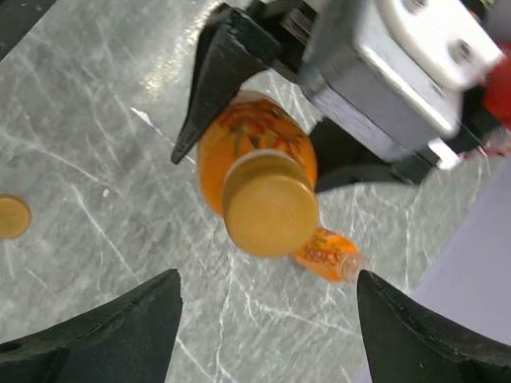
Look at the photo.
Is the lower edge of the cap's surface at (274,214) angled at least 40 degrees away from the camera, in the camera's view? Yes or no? no
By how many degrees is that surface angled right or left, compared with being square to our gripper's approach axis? right by 11 degrees
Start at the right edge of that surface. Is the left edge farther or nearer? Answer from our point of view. nearer
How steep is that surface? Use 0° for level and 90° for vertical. 24 degrees
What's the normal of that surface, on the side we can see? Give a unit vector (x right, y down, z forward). x=0.11, y=0.33, z=-0.94
